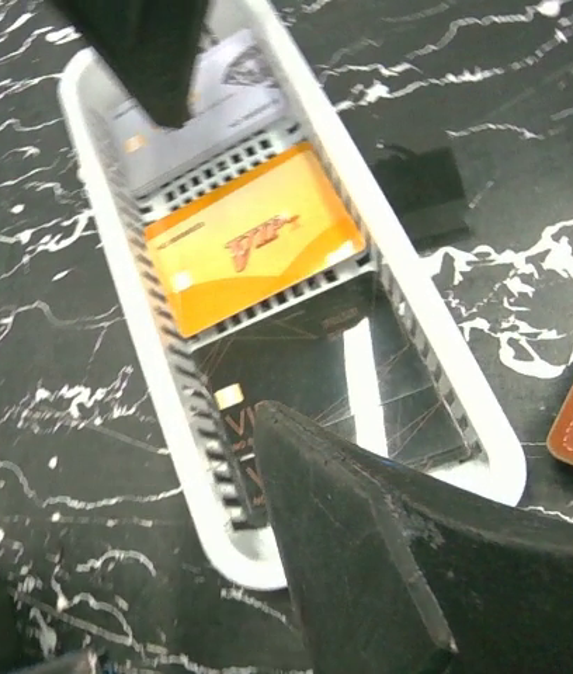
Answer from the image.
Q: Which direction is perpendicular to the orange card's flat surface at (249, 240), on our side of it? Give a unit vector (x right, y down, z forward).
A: [-0.24, -0.25, -0.94]
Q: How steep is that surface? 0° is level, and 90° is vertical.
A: 2 degrees
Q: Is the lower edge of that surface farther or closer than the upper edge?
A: closer
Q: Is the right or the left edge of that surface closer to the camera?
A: right
